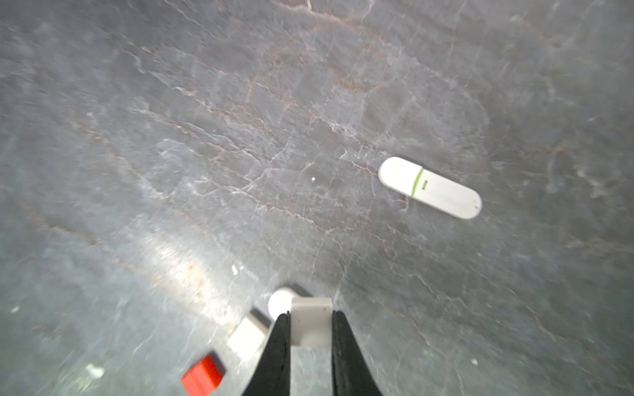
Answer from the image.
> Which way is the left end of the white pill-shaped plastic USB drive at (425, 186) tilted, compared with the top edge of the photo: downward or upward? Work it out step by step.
Ends: left (380, 166); right (479, 211)
Result: Up.
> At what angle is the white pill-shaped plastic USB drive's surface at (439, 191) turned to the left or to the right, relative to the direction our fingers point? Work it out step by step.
Normal (right, down, forward): x=-0.02, y=0.01, z=-1.00
Fingers: x=-0.02, y=-0.45, z=0.89
Result: 3° left.
